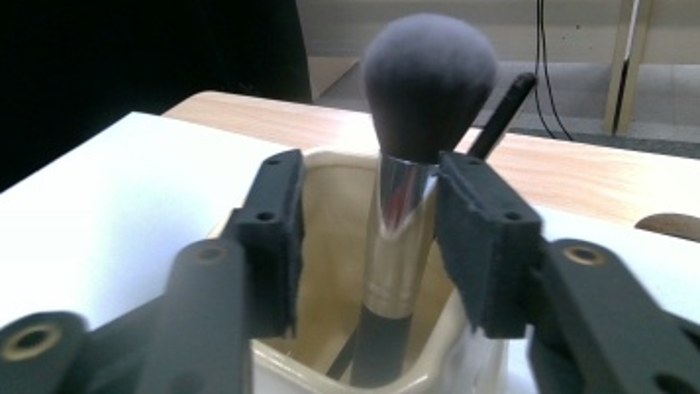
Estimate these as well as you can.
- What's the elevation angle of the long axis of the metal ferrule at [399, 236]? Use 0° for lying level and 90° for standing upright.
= 63 degrees
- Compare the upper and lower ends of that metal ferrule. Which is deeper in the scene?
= lower
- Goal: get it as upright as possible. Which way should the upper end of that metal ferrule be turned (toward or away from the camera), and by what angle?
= turn it toward the camera by 21 degrees
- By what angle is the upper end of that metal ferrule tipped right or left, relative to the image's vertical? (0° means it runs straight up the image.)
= right by 10 degrees
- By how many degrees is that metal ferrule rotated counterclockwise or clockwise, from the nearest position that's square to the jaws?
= clockwise by 6 degrees
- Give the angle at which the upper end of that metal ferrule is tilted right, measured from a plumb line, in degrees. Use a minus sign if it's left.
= 20
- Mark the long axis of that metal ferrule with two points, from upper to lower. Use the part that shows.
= [412, 160] and [385, 316]
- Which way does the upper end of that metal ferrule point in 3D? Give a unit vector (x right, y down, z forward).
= [0.13, -0.93, -0.34]
